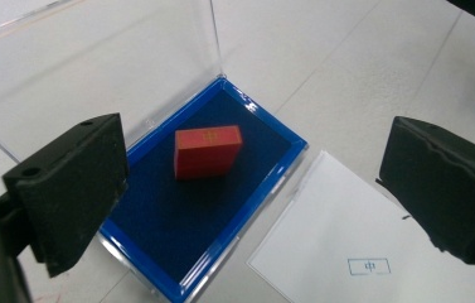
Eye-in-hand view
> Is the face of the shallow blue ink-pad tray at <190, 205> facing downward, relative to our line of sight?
No
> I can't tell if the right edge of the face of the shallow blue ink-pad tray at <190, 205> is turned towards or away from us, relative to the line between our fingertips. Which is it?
Away
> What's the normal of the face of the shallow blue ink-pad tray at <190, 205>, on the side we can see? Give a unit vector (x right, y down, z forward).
[0.21, -0.45, -0.87]
